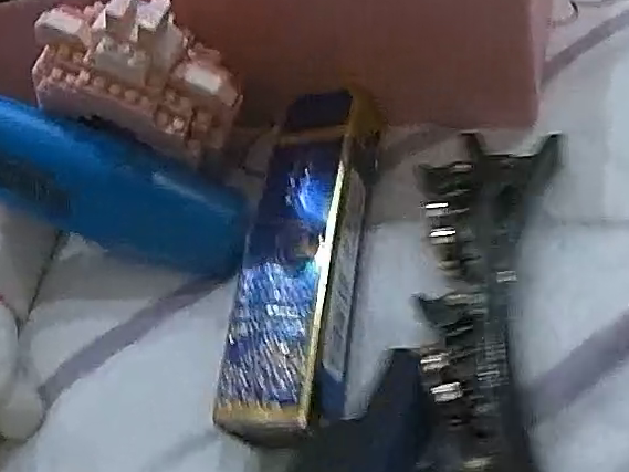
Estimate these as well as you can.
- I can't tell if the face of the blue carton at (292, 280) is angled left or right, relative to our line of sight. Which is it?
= Left
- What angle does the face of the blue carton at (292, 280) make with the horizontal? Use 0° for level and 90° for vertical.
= 2°
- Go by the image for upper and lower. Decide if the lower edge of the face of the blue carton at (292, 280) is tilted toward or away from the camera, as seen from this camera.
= Toward
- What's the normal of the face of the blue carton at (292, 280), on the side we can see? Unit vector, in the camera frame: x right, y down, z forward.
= [-0.31, -0.55, -0.78]
